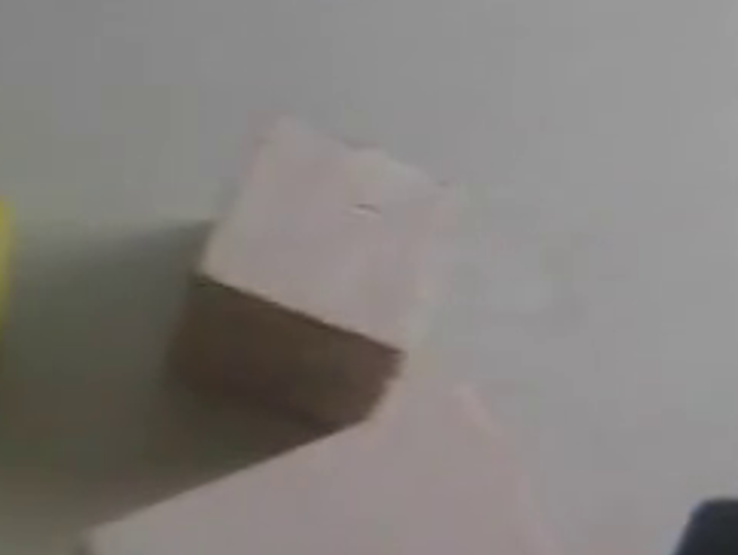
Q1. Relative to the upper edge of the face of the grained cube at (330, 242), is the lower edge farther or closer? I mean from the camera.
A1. Closer.

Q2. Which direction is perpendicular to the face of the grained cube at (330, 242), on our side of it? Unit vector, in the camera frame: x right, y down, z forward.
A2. (0.29, -0.55, -0.79)

